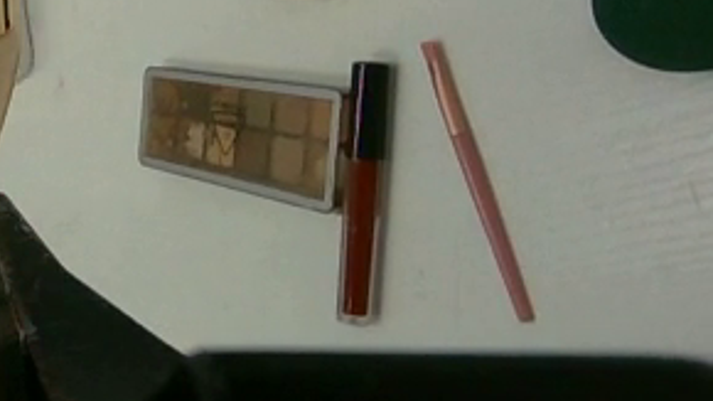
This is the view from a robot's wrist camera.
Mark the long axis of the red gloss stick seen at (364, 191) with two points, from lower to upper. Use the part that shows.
(352, 323) and (375, 62)
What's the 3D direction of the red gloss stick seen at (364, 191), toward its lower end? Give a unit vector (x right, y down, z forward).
(-0.10, 0.98, 0.15)
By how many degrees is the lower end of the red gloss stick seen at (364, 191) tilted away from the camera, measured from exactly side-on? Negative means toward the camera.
8
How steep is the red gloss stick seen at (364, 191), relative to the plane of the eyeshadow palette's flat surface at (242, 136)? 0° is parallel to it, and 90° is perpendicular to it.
1°
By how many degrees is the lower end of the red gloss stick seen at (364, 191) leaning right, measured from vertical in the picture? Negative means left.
-5
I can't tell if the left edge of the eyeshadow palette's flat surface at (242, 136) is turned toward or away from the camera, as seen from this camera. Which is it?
Away
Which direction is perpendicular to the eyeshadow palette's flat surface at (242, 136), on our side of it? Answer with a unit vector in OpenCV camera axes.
(-0.65, 0.07, -0.76)
